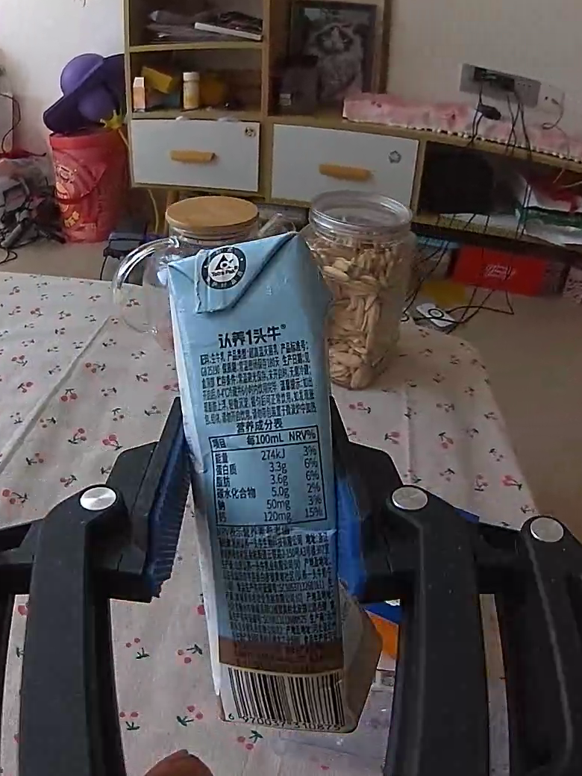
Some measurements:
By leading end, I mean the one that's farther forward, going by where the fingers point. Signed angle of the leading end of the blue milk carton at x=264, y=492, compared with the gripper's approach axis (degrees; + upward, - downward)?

60

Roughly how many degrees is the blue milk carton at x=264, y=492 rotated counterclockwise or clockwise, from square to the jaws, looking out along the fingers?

7 degrees CCW

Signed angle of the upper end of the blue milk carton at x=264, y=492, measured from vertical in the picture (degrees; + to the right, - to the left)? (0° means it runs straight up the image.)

-6

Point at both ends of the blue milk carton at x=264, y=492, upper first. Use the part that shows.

x=239, y=237 and x=289, y=739

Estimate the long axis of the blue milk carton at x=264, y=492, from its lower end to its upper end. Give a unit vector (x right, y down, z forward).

(-0.11, -0.99, 0.06)

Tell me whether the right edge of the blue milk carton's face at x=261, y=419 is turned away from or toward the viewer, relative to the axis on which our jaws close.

toward

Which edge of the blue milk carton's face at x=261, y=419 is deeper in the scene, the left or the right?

left

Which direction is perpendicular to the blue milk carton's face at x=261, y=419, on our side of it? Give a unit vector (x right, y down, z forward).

(-0.14, -0.02, -0.99)

